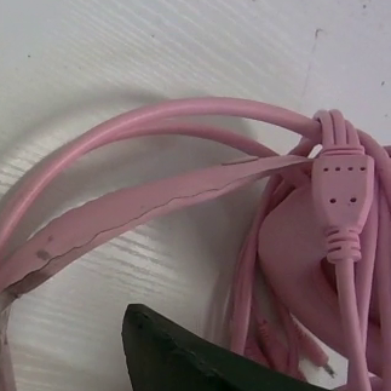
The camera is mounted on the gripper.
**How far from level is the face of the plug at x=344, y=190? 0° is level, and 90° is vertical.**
47 degrees

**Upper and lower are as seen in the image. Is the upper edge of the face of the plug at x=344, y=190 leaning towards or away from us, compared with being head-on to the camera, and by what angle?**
away from us by 16 degrees

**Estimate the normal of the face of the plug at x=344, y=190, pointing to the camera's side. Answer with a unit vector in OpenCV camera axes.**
[-0.09, -0.27, -0.96]

